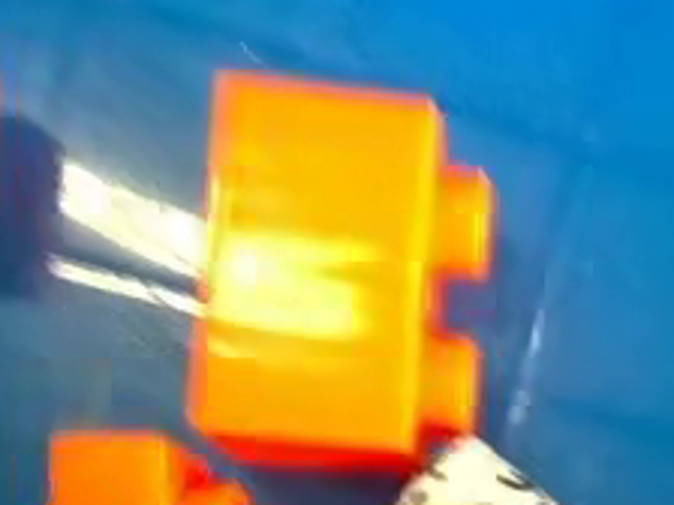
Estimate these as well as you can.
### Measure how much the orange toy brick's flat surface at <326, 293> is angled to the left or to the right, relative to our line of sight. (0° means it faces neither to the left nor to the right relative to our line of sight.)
To the left by 8 deg.

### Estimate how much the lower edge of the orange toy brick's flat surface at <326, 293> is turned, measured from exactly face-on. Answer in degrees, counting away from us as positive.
-22

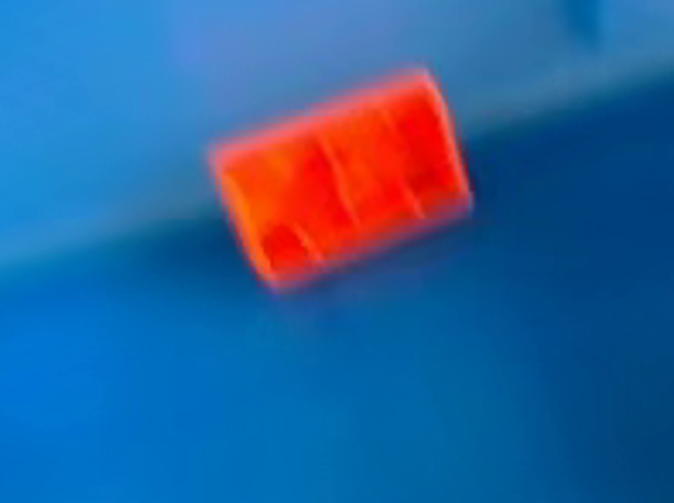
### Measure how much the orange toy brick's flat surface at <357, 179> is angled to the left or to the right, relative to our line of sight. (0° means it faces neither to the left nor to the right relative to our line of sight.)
To the right by 18 deg.

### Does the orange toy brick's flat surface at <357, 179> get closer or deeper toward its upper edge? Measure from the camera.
Closer.

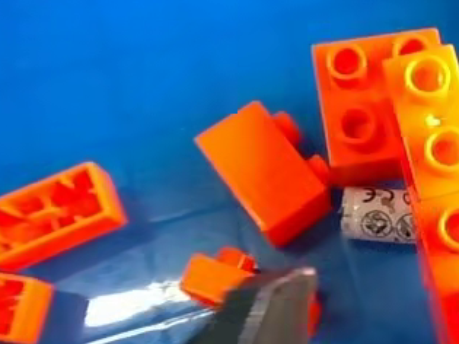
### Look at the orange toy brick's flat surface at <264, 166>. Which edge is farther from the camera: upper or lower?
The upper edge.

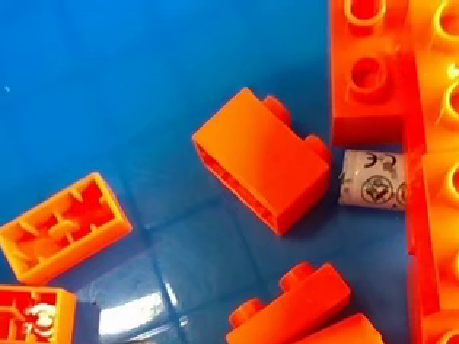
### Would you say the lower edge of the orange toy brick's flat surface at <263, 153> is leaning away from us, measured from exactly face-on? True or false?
False.

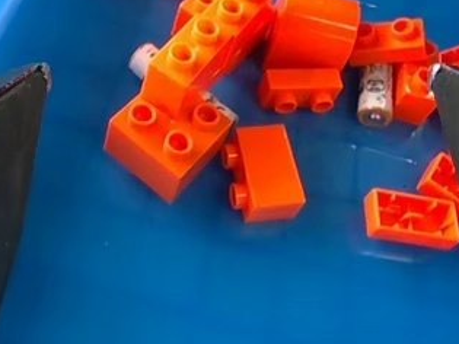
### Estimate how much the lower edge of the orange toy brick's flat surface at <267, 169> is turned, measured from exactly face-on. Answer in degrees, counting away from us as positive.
-27

